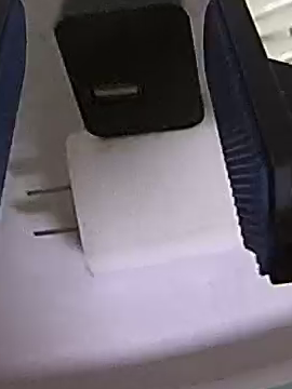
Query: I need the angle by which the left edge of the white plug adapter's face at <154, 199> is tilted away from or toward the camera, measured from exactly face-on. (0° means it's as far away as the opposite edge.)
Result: Away from the camera by 6 degrees
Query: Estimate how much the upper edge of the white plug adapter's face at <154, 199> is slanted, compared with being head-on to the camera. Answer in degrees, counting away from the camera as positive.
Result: -3
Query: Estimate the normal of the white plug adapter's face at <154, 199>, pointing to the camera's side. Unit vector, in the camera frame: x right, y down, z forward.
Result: (-0.12, 0.04, -0.99)
